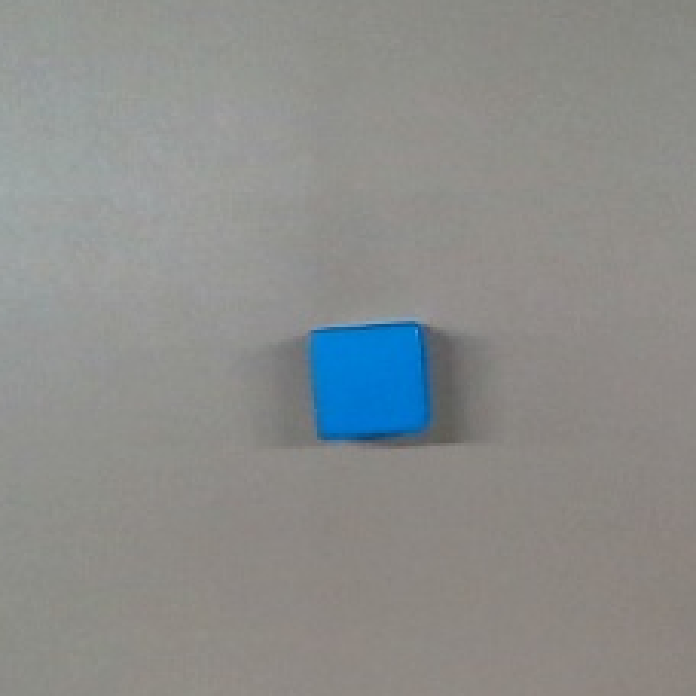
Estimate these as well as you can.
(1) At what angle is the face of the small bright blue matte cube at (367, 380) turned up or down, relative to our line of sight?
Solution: 2° down
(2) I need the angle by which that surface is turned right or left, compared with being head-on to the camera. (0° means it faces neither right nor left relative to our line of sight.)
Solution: 5° left
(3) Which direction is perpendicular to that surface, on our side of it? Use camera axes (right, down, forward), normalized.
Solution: x=-0.11, y=0.01, z=-0.99
